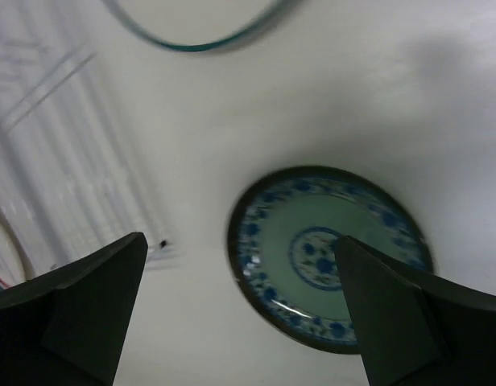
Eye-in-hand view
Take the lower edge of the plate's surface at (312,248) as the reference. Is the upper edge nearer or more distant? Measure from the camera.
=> Nearer.
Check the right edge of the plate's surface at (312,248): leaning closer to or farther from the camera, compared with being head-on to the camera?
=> Closer.
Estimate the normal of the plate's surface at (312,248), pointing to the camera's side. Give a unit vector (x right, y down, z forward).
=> (-0.48, 0.28, -0.83)
